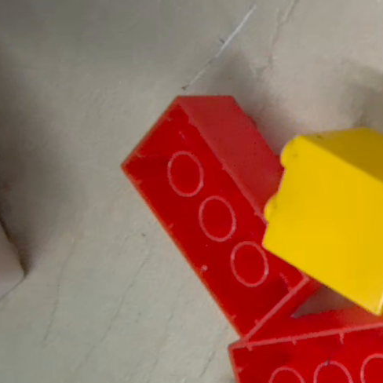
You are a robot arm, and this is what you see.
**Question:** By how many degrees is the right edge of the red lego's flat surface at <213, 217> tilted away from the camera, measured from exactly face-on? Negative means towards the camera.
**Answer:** -44

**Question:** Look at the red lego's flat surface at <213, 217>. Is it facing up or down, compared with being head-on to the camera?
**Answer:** down

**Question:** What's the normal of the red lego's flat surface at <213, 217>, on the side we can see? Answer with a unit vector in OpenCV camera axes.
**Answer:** (-0.71, 0.15, -0.69)

